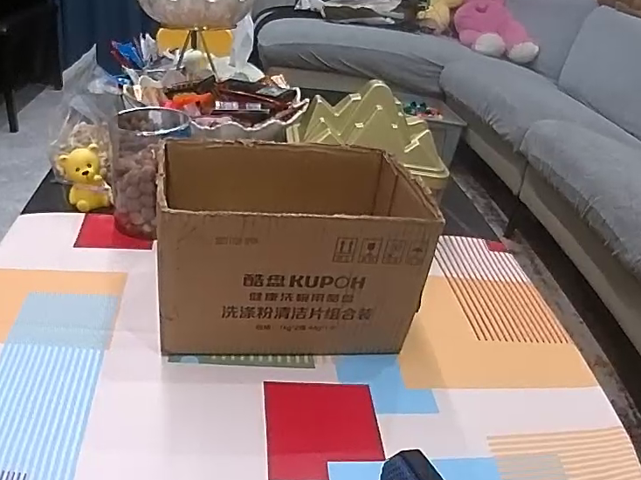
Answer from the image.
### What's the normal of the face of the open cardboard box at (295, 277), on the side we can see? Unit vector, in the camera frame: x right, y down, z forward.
(0.20, 0.55, -0.81)

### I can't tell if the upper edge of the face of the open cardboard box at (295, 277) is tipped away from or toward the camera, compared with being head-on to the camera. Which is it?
toward

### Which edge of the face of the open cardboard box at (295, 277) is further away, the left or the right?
right

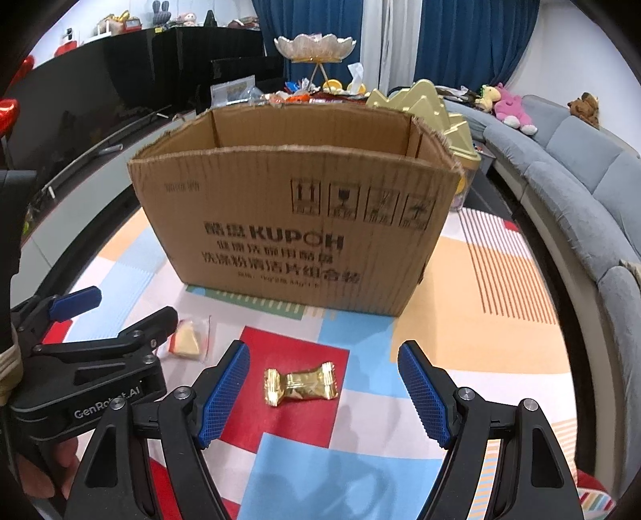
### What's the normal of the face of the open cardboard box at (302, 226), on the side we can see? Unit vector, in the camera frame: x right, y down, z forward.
(-0.17, 0.73, -0.67)

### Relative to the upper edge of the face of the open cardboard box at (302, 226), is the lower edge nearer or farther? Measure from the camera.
farther

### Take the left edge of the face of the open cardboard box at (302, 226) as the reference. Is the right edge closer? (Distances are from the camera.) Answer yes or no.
yes

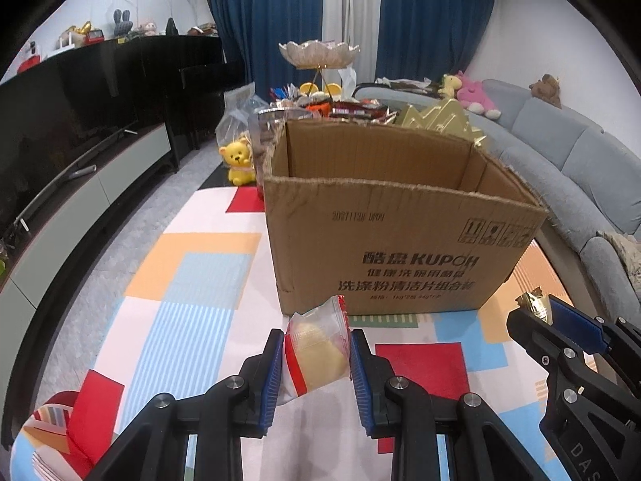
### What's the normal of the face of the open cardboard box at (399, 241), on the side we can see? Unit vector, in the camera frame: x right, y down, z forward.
(0.01, 0.68, -0.73)

